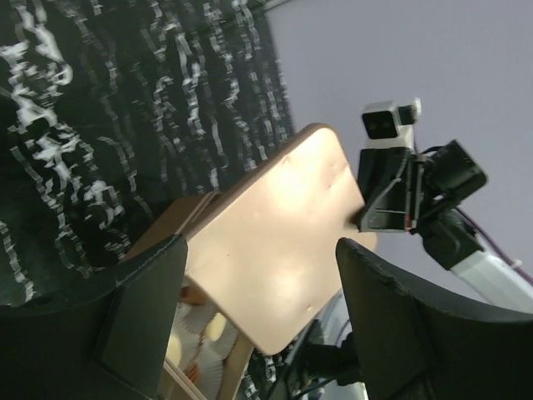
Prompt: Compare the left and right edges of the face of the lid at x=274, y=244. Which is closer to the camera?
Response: Left.

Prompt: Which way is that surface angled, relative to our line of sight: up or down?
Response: Down.

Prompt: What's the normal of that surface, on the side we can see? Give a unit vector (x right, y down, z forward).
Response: (0.55, 0.28, -0.79)

